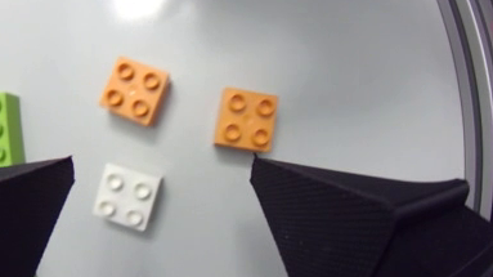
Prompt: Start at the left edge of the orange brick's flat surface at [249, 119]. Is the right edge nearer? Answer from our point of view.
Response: no

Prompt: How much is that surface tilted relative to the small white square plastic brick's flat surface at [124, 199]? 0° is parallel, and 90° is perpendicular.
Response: 1°

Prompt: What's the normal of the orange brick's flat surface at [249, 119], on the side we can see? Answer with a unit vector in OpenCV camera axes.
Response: x=0.20, y=-0.02, z=-0.98

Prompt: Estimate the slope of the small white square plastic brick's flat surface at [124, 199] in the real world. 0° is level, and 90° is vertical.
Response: 1°

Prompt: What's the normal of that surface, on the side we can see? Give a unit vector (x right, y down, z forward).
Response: x=0.19, y=-0.03, z=-0.98

